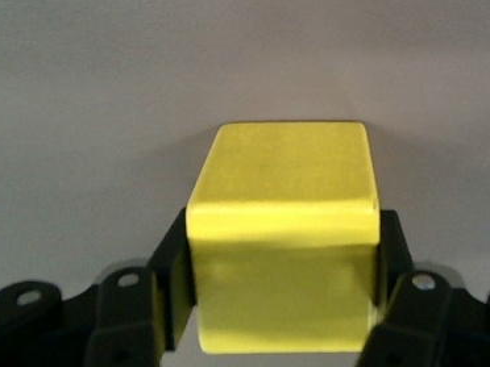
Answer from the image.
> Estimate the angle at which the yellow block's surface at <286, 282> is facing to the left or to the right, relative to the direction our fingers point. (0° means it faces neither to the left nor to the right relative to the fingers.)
0 degrees.
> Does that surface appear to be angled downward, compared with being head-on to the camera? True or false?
True.
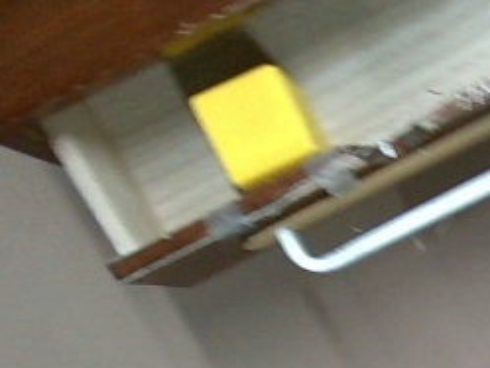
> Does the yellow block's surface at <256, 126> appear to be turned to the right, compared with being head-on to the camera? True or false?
False.
